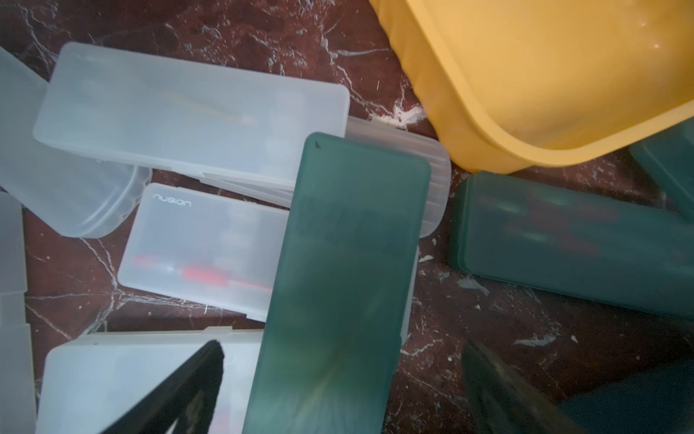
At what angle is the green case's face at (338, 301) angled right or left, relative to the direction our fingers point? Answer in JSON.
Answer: {"direction": "none", "degrees": 0}
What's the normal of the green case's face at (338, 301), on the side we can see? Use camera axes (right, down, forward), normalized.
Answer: (0.02, -0.03, -1.00)
